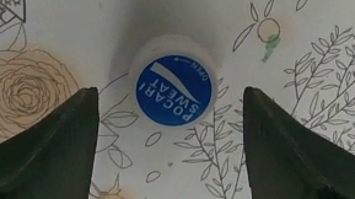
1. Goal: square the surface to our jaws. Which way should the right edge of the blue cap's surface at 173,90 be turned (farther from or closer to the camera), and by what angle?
turn it closer to the camera by 2 degrees
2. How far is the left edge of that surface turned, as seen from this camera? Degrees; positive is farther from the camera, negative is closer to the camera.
-2
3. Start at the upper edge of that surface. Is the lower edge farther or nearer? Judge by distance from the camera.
farther
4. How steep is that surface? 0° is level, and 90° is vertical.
1 degree
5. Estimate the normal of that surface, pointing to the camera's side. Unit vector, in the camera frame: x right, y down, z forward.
[0.03, 0.38, -0.92]
